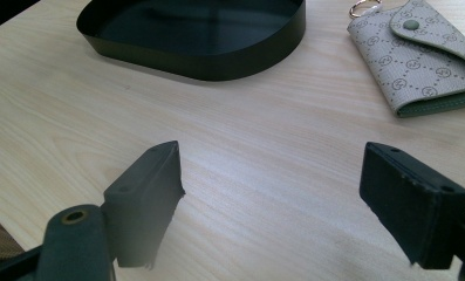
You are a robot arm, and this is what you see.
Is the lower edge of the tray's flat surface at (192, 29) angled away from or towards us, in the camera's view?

towards us

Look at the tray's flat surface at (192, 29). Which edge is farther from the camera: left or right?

the left edge

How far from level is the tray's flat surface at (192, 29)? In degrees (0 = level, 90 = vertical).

1 deg

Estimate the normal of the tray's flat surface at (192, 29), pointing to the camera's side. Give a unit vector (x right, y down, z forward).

(-0.27, -0.55, -0.79)

